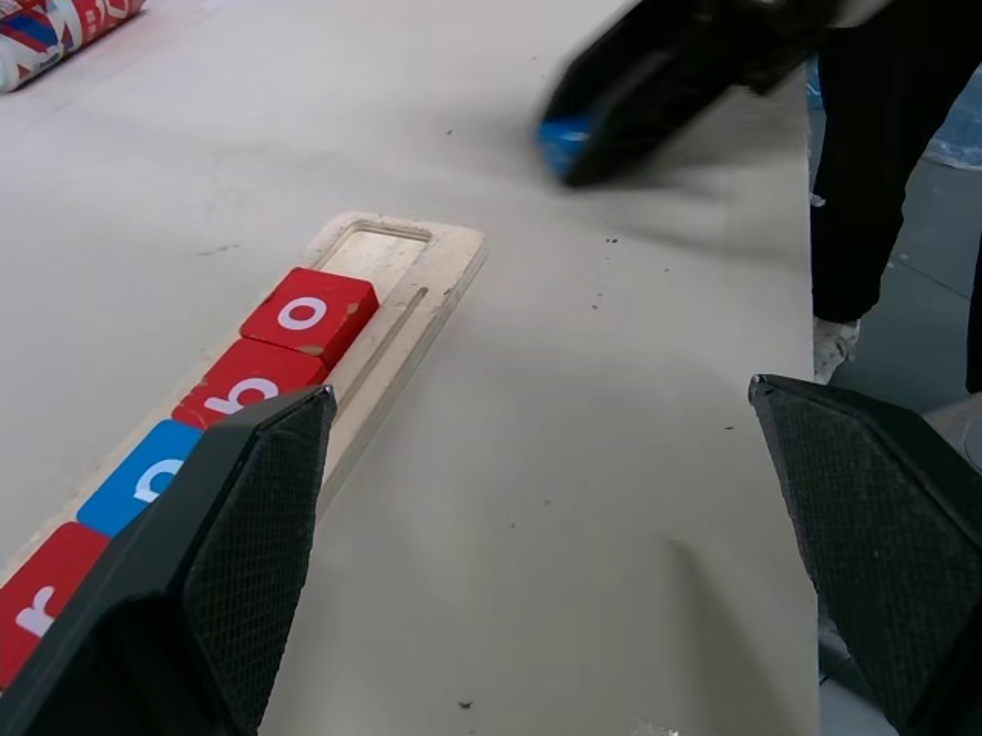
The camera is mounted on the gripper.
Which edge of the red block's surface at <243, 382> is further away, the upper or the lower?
Upper.
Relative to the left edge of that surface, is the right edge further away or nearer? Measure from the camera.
Nearer.
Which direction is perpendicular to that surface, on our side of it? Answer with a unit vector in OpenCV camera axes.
x=-0.11, y=-0.67, z=-0.74
